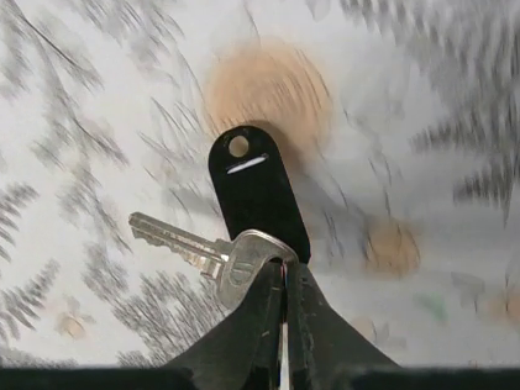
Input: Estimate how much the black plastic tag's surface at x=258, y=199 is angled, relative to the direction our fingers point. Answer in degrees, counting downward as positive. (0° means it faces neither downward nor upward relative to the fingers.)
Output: -43
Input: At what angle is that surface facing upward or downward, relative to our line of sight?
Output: 6 degrees downward
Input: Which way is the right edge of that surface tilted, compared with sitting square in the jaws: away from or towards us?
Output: towards us
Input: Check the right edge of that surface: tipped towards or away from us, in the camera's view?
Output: towards us
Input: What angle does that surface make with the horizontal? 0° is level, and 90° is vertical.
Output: 12 degrees
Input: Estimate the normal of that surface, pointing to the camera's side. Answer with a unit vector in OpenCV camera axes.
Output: [-0.23, 0.10, -0.97]
